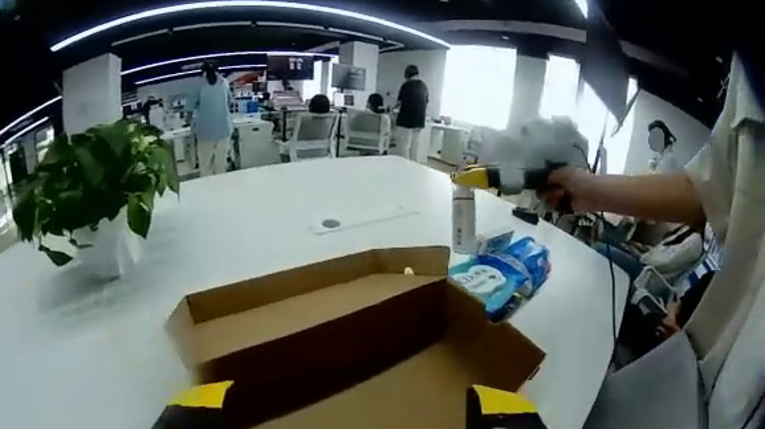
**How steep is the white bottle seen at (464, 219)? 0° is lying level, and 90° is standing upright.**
72°

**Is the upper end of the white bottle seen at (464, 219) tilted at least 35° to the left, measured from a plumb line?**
no

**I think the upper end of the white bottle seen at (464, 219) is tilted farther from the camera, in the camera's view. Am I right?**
no

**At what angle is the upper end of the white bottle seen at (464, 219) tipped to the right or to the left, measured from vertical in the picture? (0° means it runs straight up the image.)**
1° left

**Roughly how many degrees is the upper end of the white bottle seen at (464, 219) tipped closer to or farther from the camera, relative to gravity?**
8° farther

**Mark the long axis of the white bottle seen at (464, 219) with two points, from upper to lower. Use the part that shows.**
(462, 185) and (464, 253)

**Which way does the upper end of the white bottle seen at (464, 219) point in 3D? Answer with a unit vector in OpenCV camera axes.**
(-0.09, -0.98, -0.17)

